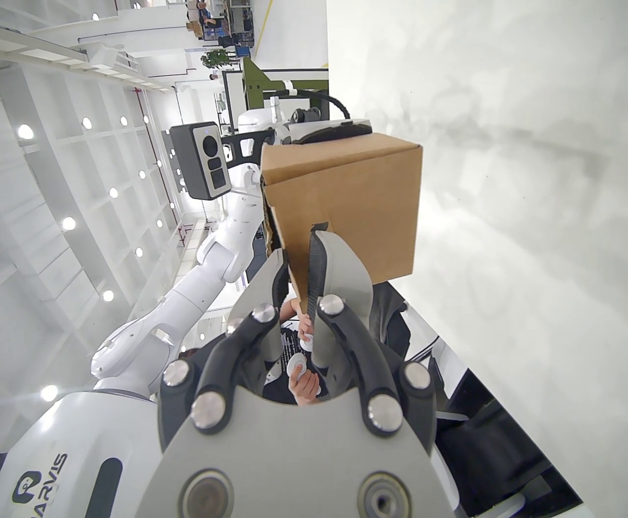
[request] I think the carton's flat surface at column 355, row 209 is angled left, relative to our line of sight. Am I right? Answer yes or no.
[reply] No.
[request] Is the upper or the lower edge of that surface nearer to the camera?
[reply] Upper.
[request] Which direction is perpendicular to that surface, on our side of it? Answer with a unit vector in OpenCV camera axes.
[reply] (0.18, 0.49, -0.85)
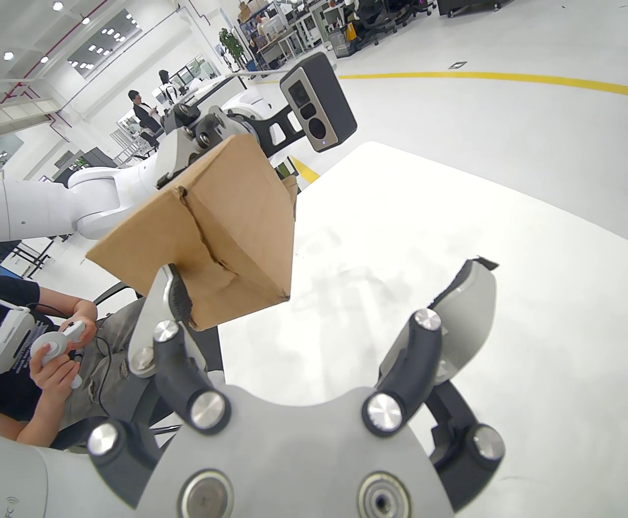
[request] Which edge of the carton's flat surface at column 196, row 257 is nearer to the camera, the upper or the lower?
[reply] Upper.
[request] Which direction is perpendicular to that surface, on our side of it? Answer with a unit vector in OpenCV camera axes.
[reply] (0.05, 0.63, -0.78)
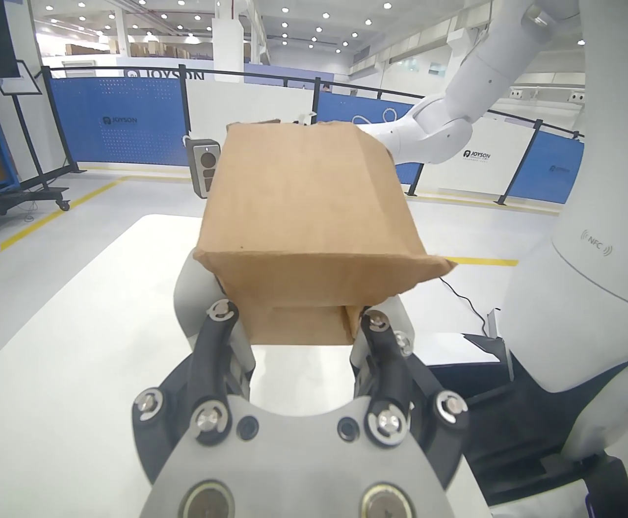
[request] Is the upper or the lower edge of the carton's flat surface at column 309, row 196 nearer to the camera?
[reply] Lower.
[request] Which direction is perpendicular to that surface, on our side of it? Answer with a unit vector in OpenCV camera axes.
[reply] (0.08, -0.54, -0.84)
